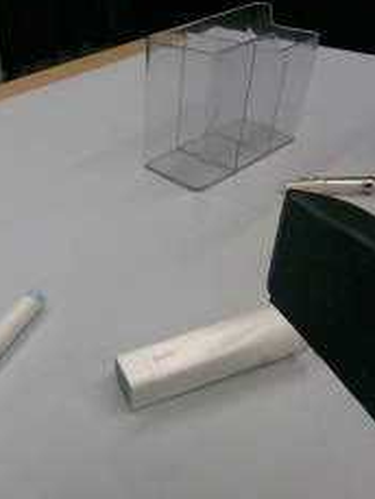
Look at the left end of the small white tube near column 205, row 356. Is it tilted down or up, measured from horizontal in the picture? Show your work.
Ends: left column 120, row 385; right column 295, row 325
Result: Down.

